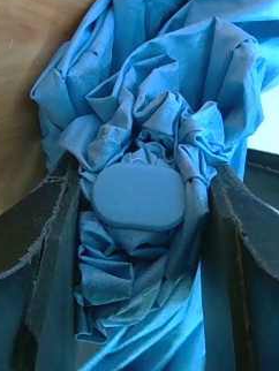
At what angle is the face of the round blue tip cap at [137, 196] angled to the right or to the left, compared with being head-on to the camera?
4° right
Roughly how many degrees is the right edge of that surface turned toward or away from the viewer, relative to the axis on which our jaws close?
4° away
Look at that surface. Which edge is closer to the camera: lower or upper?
Lower
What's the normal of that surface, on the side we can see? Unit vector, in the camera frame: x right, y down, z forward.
(0.07, -0.18, -0.98)
